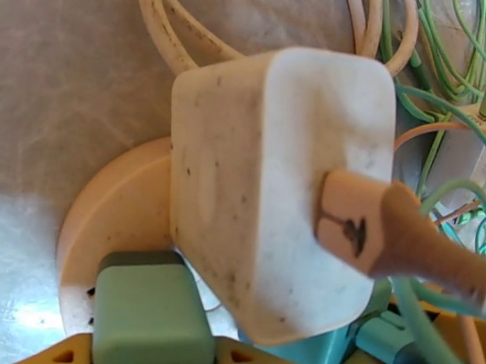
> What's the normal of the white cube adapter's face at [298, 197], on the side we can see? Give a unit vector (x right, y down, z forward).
(0.37, 0.18, -0.91)
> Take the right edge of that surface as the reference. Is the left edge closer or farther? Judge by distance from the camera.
closer
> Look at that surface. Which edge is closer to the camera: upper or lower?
upper
